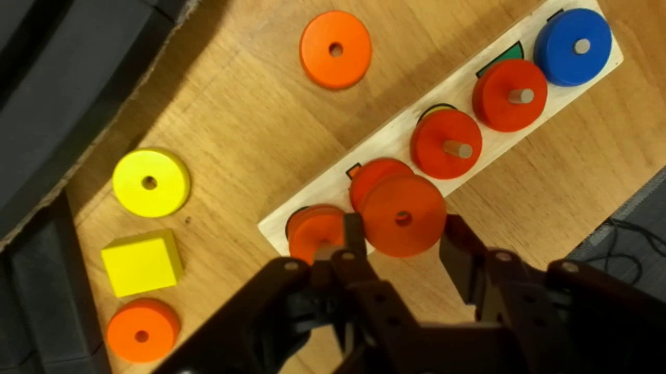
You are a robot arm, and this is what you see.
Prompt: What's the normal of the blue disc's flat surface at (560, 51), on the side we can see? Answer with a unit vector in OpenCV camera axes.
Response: x=0.04, y=0.20, z=-0.98

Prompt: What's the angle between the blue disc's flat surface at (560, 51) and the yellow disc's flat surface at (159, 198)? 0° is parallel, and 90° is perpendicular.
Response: 5°

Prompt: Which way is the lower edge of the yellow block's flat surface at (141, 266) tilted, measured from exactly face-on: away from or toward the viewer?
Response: away

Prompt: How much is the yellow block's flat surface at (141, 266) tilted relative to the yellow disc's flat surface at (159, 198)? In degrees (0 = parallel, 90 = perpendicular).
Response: 1°

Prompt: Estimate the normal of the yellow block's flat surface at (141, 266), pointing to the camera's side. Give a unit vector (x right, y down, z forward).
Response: x=0.10, y=0.22, z=-0.97

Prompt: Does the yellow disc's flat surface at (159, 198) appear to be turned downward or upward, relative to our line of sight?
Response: down

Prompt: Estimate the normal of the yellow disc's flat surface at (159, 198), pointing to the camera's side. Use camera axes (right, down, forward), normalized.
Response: x=0.11, y=0.23, z=-0.97

